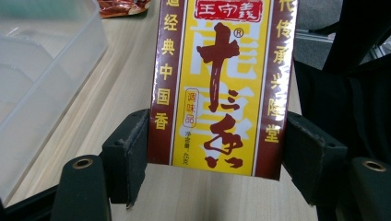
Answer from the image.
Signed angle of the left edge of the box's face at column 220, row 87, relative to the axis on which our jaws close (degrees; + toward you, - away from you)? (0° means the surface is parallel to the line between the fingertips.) -6
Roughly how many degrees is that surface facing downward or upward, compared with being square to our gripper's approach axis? Upward by 16°
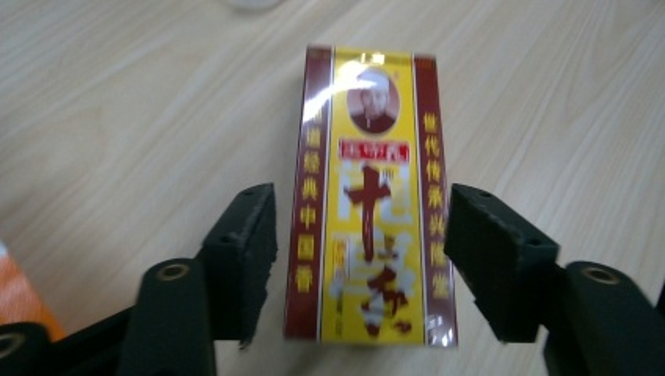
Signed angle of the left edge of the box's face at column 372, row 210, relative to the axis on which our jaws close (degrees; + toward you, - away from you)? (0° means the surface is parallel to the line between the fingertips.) 4
